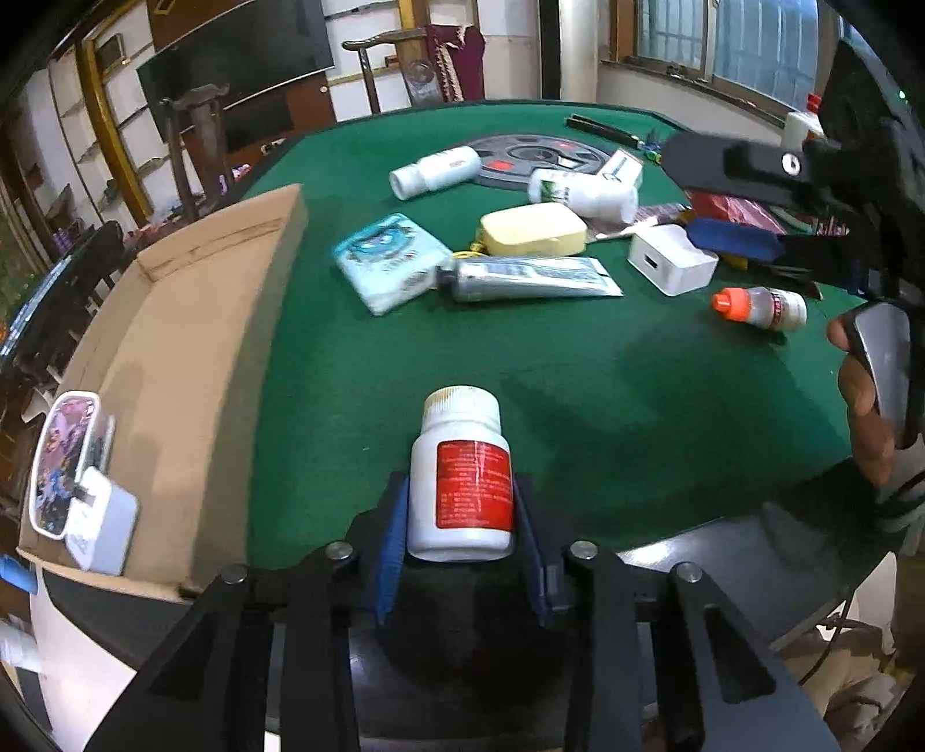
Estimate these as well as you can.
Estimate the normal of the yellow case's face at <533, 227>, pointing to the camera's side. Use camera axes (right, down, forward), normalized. x=-0.10, y=-0.55, z=-0.83
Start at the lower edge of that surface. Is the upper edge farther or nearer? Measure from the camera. Farther
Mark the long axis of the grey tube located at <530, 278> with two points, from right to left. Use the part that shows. <623, 280> and <438, 282>
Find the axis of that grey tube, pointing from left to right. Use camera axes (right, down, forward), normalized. x=0.97, y=-0.11, z=0.20
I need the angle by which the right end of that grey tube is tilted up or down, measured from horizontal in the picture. Up by 1°
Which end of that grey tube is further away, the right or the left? Right
